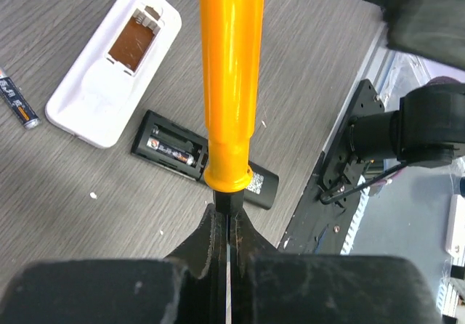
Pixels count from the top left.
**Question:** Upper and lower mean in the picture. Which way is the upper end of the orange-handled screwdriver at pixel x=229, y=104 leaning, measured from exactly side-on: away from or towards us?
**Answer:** Towards us

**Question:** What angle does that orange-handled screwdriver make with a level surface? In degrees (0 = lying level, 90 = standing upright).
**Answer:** 35 degrees

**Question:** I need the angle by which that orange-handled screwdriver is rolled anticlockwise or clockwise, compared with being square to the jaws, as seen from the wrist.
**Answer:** 1 degree clockwise

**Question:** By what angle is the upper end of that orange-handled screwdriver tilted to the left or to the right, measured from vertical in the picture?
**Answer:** 1 degree to the right

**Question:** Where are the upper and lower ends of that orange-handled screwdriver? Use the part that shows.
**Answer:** x=231, y=0 and x=228, y=195

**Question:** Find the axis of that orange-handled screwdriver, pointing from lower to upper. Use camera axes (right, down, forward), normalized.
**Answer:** (0.02, -0.78, -0.62)

